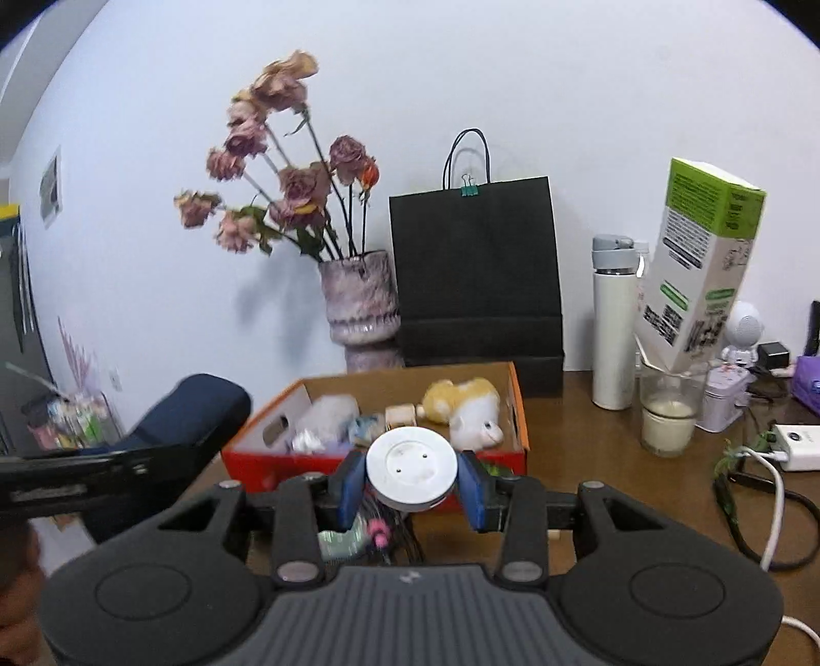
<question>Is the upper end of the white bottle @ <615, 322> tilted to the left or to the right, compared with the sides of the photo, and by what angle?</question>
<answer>To the right by 2 deg.</answer>
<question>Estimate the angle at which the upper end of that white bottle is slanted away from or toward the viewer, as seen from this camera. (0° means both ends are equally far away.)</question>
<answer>Toward the viewer by 14 deg.</answer>
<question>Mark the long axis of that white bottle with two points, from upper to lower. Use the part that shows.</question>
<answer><614, 234> and <609, 409></answer>
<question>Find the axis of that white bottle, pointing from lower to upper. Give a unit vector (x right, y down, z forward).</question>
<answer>(-0.11, -0.96, -0.24)</answer>
